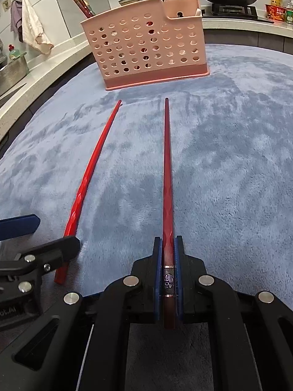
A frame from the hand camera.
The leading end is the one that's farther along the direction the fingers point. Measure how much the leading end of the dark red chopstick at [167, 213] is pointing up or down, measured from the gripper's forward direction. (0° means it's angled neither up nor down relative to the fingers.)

Up by 39 degrees

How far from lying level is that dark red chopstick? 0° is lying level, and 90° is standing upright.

3 degrees

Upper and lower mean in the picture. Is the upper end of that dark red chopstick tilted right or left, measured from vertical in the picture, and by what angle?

Left by 1 degree

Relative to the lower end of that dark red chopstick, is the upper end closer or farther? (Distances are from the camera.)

Farther

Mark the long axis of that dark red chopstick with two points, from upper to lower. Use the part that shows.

[166, 98] and [169, 328]

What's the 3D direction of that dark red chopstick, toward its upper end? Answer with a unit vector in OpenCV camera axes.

[0.05, -0.81, 0.59]

